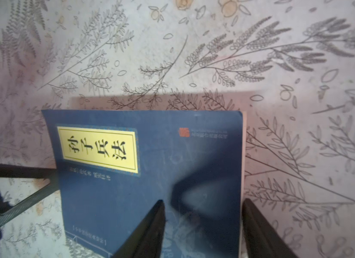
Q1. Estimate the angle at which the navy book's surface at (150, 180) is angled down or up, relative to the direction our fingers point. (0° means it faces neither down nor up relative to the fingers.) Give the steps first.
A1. Normal (right, down, forward): [-0.50, 0.14, -0.85]
Fingers: [0.15, -0.47, 0.87]
Result: up by 19 deg

